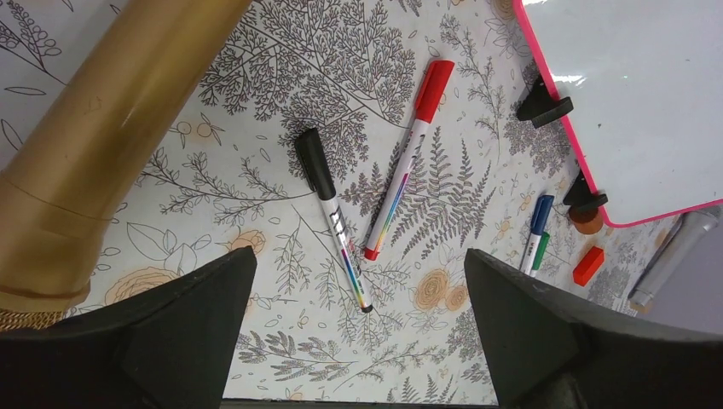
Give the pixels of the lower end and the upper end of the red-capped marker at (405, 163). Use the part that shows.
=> (370, 260) and (444, 59)
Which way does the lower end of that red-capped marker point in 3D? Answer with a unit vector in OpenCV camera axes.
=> (-0.33, 0.93, 0.13)
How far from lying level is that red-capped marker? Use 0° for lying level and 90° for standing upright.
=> 0°
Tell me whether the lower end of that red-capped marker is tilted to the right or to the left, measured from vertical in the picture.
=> To the left
